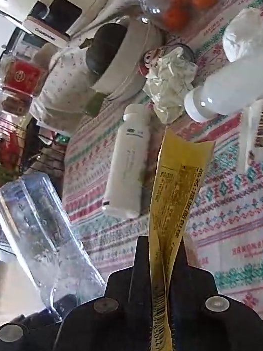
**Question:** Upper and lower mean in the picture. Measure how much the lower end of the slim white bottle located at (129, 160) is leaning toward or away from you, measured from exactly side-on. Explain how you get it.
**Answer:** Ends: lower (120, 220); upper (140, 101)
Axis, upper to lower (right, down, forward): (-0.15, 0.92, -0.37)
Result: Toward by 25 degrees

